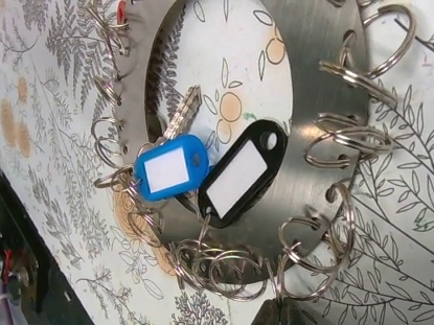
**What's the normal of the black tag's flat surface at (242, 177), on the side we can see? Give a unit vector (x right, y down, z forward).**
x=-0.75, y=-0.06, z=-0.66

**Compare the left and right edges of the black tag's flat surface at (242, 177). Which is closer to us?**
Right

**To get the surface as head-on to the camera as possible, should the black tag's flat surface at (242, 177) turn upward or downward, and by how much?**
Turn it down by 4°

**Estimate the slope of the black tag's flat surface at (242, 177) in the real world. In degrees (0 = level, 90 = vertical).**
6°

